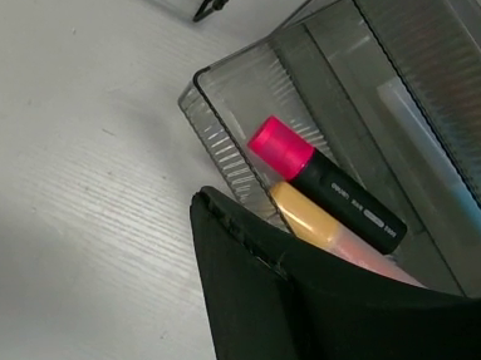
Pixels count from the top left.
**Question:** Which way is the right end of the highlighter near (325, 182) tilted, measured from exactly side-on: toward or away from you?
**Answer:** Away.

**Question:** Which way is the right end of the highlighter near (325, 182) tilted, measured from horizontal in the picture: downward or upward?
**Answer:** Down.

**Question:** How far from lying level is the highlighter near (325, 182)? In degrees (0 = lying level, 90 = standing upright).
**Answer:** 1°.

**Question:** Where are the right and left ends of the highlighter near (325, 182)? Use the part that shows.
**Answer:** (400, 242) and (259, 129)

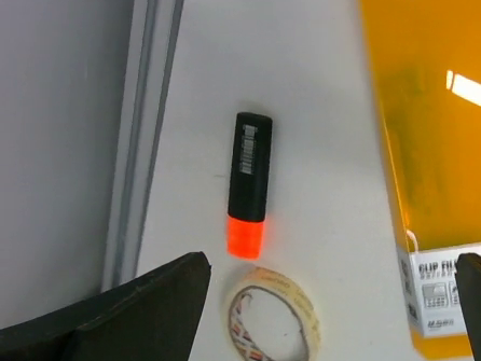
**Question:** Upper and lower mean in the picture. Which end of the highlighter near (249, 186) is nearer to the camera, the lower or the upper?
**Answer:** Upper.

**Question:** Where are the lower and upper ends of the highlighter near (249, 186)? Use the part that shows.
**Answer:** (243, 259) and (255, 113)

